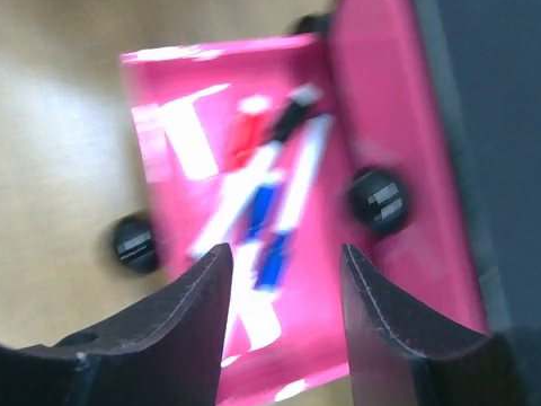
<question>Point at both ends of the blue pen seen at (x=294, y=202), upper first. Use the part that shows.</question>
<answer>(x=323, y=112) and (x=264, y=292)</answer>
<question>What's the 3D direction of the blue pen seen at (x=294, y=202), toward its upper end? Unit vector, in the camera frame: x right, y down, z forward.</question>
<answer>(0.32, -0.94, 0.14)</answer>
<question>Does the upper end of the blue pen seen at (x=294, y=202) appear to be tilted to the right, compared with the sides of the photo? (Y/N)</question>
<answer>Y</answer>
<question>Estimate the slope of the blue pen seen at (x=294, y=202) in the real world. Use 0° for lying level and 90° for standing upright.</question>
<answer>1 deg.</answer>
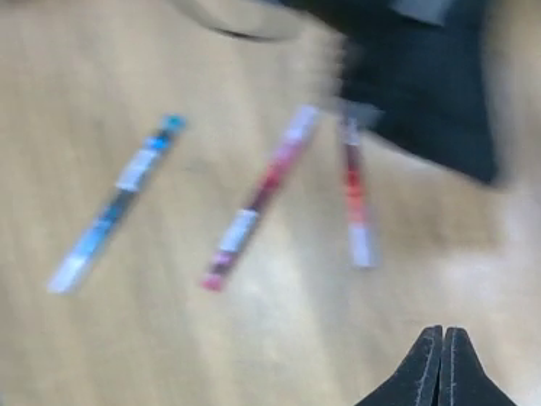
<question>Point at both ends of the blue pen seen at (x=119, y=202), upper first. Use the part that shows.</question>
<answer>(x=178, y=115) and (x=56, y=294)</answer>
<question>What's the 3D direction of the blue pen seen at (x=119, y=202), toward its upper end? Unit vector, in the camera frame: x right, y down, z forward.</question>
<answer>(0.53, -0.85, 0.02)</answer>
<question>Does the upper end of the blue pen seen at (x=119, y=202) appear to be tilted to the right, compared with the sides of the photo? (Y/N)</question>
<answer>Y</answer>
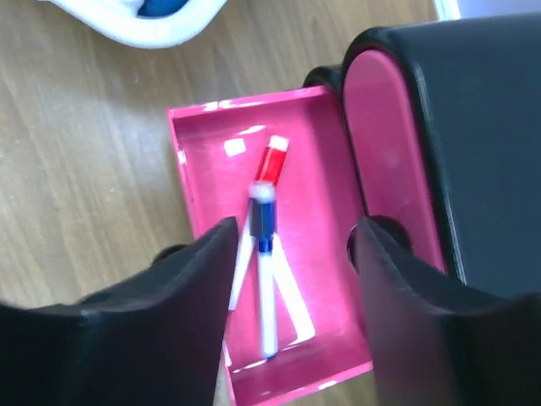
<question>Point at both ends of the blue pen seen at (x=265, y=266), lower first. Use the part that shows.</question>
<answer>(x=269, y=359) and (x=262, y=181)</answer>
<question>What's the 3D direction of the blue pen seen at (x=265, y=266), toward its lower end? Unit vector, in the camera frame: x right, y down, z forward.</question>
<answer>(0.03, 0.95, 0.31)</answer>
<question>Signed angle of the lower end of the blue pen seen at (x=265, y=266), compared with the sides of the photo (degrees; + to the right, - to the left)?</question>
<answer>2</answer>
